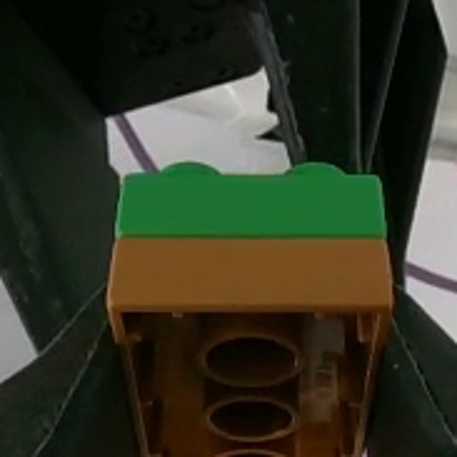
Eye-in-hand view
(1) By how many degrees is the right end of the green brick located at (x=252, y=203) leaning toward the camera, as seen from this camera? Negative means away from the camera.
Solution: 1
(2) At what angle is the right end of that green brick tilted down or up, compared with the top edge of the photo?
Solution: 0°
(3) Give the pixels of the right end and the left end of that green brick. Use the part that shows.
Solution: (x=386, y=204) and (x=118, y=203)
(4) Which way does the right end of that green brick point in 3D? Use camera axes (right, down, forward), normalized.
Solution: [1.00, 0.00, -0.04]
